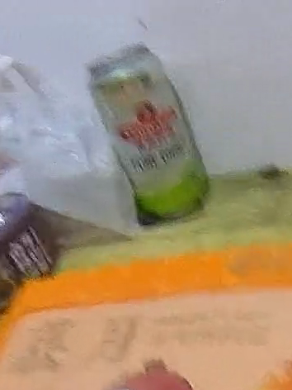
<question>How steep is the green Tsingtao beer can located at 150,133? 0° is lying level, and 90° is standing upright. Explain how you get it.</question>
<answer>Ends: upper 116,52; lower 183,216
Axis, lower to upper (right, down, forward): x=-0.37, y=-0.84, z=-0.40
Up: x=-0.36, y=-0.84, z=-0.40
Result: 90 degrees</answer>
